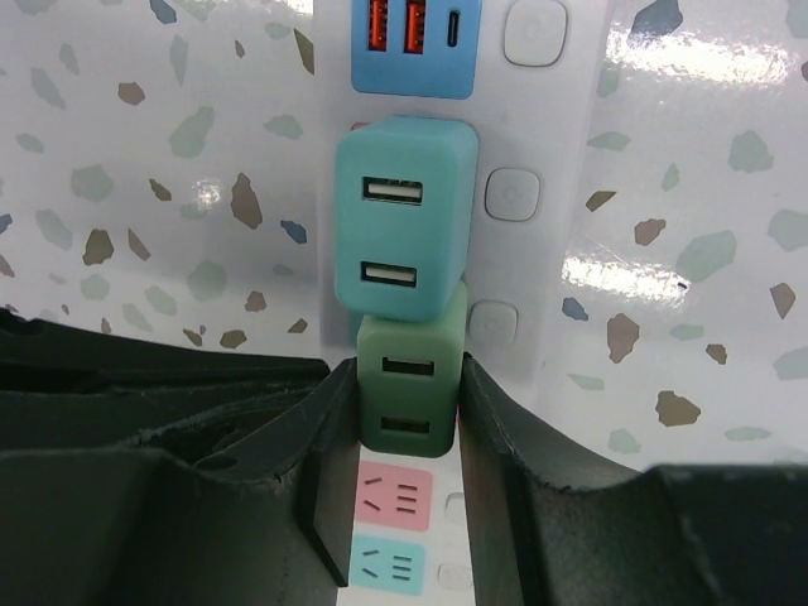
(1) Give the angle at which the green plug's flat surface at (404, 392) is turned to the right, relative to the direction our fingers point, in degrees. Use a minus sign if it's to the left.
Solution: -5
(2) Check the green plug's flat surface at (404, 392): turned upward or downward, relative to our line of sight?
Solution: down
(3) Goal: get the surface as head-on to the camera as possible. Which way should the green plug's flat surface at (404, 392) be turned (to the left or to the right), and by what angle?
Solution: turn it right by 7 deg
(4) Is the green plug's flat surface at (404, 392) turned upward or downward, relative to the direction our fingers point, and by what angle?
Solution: up by 23 deg
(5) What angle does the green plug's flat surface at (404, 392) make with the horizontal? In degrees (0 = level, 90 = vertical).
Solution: 5 deg
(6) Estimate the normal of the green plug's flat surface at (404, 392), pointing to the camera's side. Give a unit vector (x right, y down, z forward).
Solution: x=-0.10, y=0.44, z=-0.89
